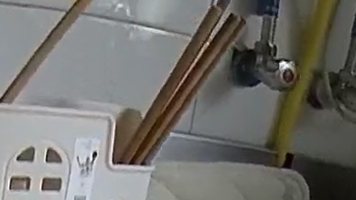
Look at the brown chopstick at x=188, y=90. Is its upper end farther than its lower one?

no

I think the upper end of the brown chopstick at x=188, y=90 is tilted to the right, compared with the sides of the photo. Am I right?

yes

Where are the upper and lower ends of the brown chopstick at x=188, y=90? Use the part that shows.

x=239, y=15 and x=136, y=165

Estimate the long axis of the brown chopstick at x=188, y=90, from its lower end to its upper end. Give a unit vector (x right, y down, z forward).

x=0.52, y=-0.78, z=-0.35

